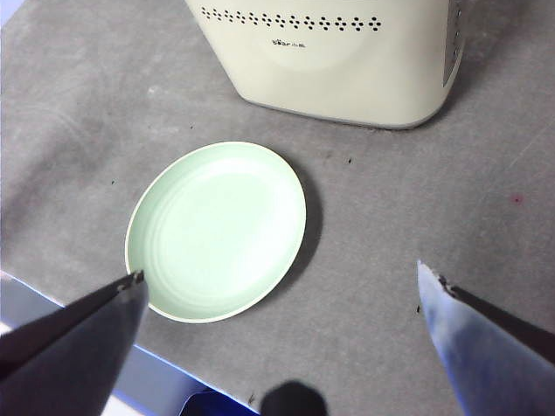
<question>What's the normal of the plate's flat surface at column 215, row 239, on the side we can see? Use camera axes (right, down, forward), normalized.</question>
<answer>x=-0.33, y=-0.39, z=-0.86</answer>
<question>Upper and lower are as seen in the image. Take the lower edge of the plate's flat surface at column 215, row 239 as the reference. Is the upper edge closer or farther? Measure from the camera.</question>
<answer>Farther.</answer>
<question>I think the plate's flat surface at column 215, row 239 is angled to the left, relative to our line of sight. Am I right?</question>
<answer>Yes.</answer>
